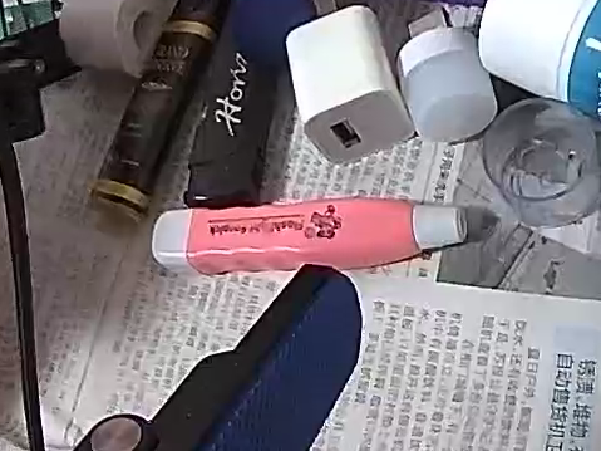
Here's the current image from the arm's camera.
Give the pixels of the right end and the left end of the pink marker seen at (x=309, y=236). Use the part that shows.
(x=468, y=223) and (x=152, y=245)

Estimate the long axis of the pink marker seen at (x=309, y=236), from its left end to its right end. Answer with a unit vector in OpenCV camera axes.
[0.90, -0.08, -0.43]

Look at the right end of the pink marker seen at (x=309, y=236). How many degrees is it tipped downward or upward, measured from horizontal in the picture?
4 degrees up.

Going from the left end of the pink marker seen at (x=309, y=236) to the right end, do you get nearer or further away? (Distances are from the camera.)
Nearer.

